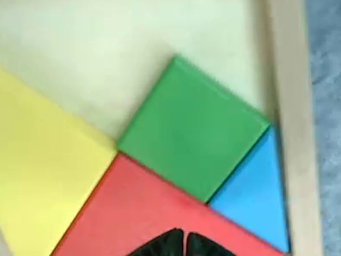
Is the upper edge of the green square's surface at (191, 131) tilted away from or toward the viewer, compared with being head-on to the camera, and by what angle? Toward by 18 deg
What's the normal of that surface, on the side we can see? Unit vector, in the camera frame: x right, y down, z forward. [-0.10, 0.30, -0.95]
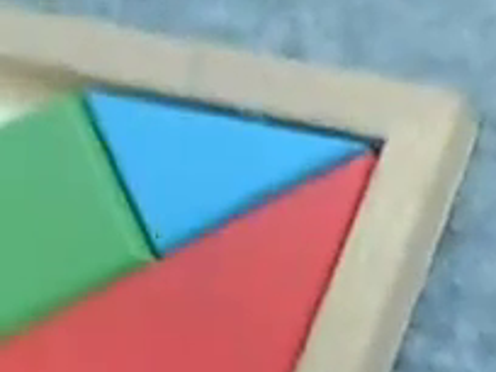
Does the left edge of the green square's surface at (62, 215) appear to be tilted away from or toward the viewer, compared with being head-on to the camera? Away
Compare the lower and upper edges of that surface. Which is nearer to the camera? Lower
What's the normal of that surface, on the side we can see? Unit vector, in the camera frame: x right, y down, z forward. [-0.39, -0.51, -0.77]
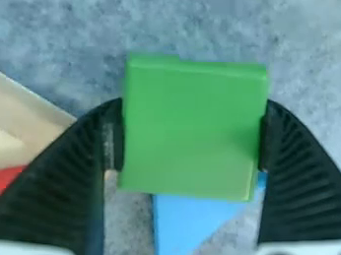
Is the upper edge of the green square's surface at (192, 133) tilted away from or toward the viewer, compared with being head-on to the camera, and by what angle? Toward by 23 deg
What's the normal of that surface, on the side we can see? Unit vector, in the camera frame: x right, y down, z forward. [-0.08, 0.38, -0.92]
